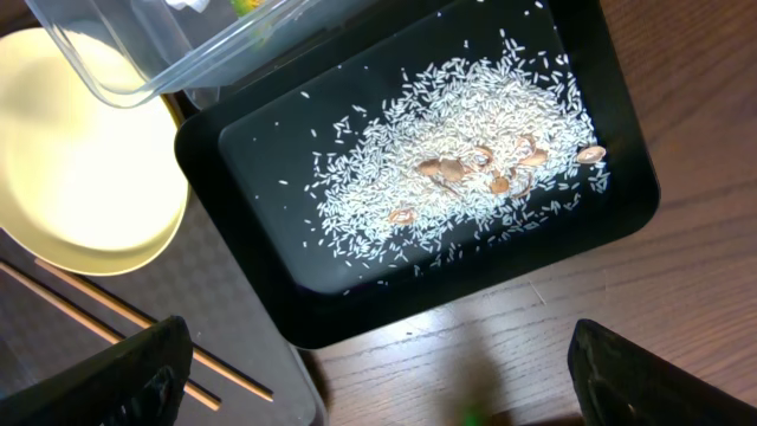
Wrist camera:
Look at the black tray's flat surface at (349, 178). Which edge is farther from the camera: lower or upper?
Lower.
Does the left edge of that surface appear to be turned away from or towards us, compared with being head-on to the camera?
Away.
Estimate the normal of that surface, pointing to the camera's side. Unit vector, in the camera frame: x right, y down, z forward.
x=-0.11, y=0.28, z=-0.95
